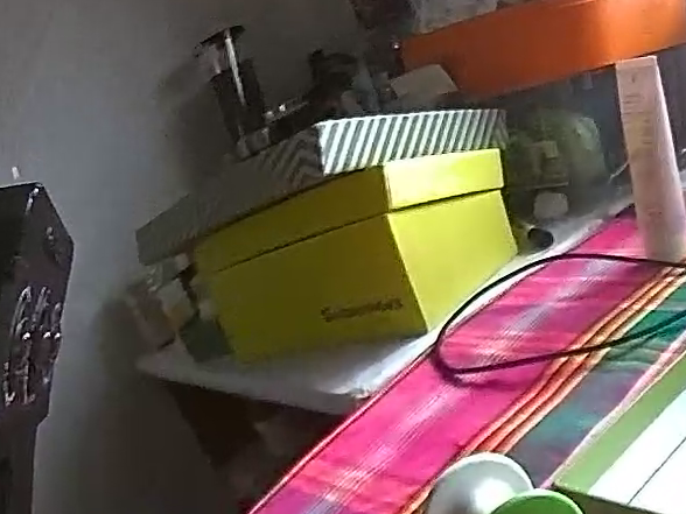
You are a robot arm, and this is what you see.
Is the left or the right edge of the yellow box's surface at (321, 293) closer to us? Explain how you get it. Normal (right, down, forward): x=-0.65, y=0.39, z=-0.65
Result: the right edge
